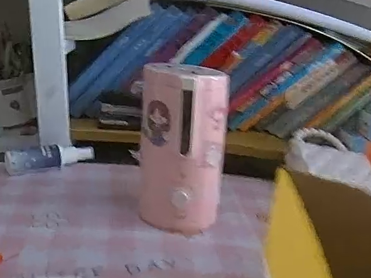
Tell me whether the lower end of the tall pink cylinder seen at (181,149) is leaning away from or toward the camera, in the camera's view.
away
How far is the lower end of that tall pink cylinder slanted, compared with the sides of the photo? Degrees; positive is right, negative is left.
-2
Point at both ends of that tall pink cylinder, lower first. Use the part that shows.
(177,233) and (182,65)
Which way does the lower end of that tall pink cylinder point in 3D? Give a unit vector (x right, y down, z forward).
x=-0.05, y=0.96, z=0.26
